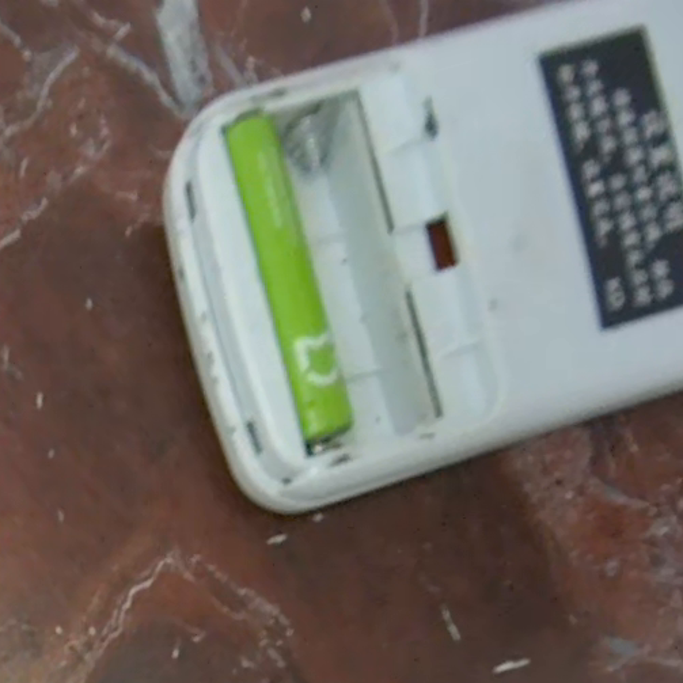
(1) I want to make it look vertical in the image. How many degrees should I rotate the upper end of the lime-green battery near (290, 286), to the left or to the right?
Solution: turn it right by 15°
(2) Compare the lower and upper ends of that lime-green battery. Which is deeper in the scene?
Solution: upper
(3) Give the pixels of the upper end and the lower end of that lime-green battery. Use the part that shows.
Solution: (245, 115) and (331, 442)
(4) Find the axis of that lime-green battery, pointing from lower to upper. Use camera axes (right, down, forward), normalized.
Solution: x=-0.33, y=-0.89, z=0.31
